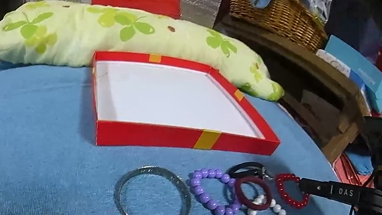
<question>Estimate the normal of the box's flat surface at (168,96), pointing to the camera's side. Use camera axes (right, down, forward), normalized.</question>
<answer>(0.32, -0.84, -0.44)</answer>
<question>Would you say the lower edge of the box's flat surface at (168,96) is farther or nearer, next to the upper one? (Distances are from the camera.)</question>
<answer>nearer</answer>
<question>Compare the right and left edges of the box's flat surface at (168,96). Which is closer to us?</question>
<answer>left</answer>
